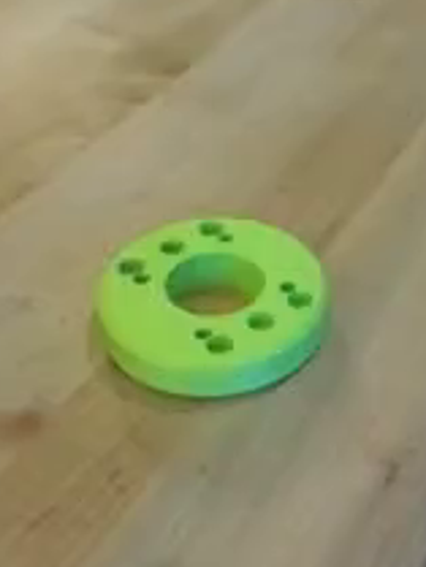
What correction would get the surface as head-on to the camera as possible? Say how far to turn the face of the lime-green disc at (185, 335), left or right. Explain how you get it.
Normal (right, down, forward): x=-0.04, y=-0.74, z=-0.67
Result: Turn it right by 5 deg.
